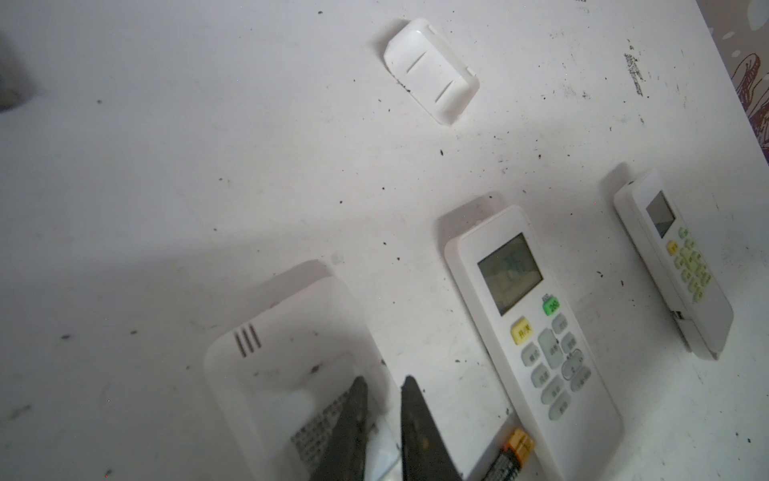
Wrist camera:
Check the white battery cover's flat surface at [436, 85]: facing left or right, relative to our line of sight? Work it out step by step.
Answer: Normal (right, down, forward): [0.34, -0.09, -0.94]
Result: right
